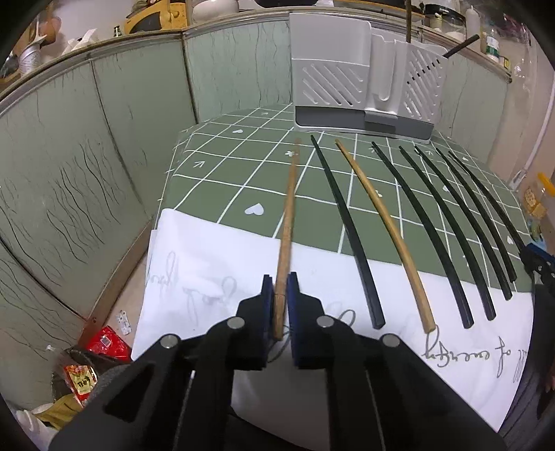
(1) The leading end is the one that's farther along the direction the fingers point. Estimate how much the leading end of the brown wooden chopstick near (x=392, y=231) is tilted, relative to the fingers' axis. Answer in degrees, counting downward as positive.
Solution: -34
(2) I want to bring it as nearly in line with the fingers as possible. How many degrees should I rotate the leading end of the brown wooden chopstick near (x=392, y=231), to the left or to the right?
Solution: Turn it 5 degrees right
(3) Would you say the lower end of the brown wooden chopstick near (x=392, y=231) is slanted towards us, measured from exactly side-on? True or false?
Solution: True
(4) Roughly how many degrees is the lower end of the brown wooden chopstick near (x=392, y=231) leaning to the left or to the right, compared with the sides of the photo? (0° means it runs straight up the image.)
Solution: 27 degrees right
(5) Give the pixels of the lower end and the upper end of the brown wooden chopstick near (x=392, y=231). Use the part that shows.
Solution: (x=432, y=330) and (x=336, y=139)
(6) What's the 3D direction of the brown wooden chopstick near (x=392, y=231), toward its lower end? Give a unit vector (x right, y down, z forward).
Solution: (0.08, 0.73, -0.67)
